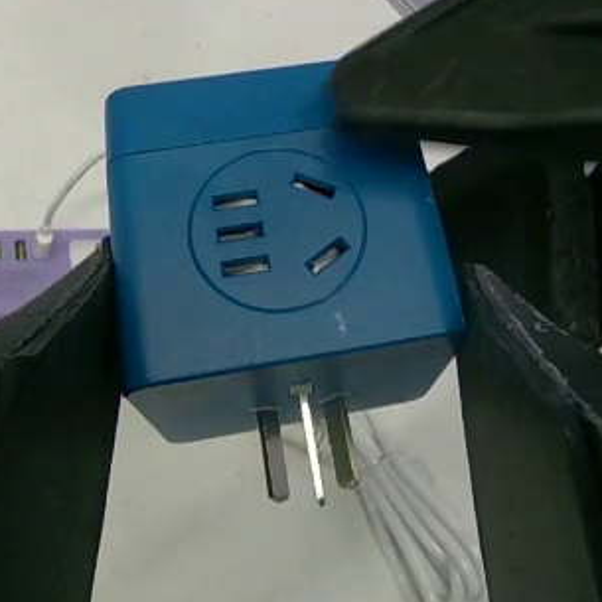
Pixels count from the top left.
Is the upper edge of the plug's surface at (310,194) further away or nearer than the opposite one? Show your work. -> Normal (right, down, forward): x=-0.01, y=-0.34, z=-0.94
Result: Further away
